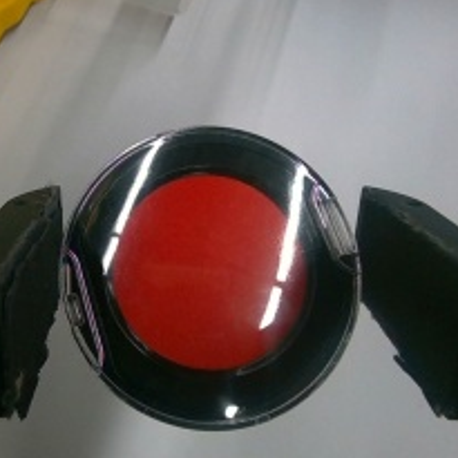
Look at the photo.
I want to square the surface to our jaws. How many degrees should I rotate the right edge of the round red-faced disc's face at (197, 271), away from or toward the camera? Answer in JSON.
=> {"turn": "toward", "degrees": 2}
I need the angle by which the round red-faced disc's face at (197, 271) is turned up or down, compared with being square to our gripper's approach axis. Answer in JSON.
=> {"direction": "up", "degrees": 35}
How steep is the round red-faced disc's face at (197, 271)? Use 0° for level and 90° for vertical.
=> 5°.
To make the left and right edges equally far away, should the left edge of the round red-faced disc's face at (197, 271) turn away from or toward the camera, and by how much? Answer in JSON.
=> {"turn": "away", "degrees": 5}
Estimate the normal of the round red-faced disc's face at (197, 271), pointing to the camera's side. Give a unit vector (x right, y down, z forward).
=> x=0.15, y=-0.22, z=-0.96
